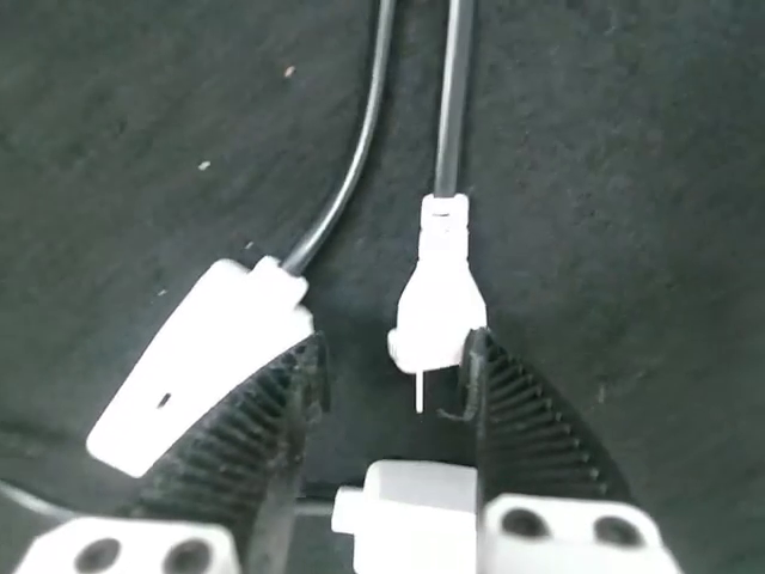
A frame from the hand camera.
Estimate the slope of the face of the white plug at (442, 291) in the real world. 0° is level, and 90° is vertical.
6°

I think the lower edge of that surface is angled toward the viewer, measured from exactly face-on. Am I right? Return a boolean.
false

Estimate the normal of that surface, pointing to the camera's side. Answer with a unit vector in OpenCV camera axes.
(0.06, 0.32, -0.95)

